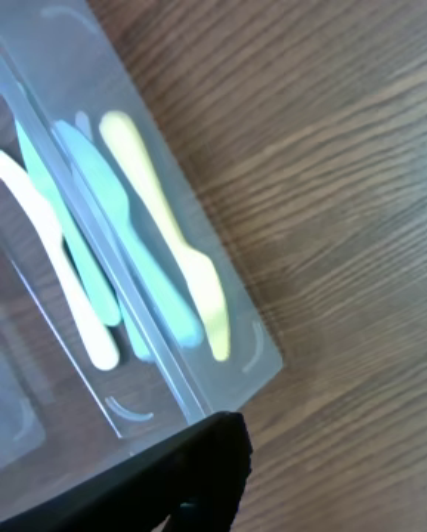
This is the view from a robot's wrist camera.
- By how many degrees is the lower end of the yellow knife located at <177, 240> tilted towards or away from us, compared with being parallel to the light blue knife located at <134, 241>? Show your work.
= Ends: lower <239, 352>; upper <106, 112>
Axis, upper to lower (right, down, forward): (0.44, 0.89, -0.10)
Other ends: lower <192, 348>; upper <66, 119>
Other axis, upper to lower: (0.43, 0.89, -0.15)
Result: away by 3 degrees
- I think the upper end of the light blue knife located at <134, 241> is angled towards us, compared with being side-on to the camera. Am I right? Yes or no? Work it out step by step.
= Ends: upper <66, 119>; lower <192, 348>
Axis, lower to upper (right, down, forward): (-0.43, -0.89, 0.15)
Result: no
